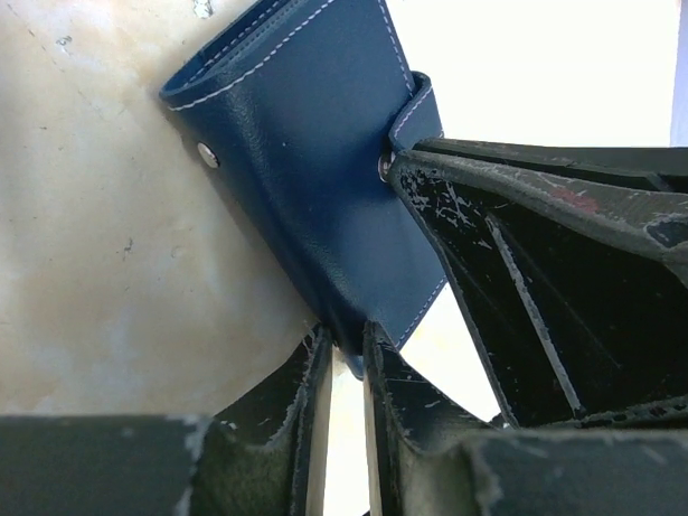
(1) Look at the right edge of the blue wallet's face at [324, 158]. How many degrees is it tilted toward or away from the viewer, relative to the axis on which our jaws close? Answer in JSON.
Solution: {"direction": "away", "degrees": 45}
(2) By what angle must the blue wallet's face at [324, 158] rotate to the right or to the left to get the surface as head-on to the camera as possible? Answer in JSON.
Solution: {"turn": "left", "degrees": 43}
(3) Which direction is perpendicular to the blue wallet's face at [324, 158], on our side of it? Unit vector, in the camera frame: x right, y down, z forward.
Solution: x=0.70, y=0.17, z=-0.69
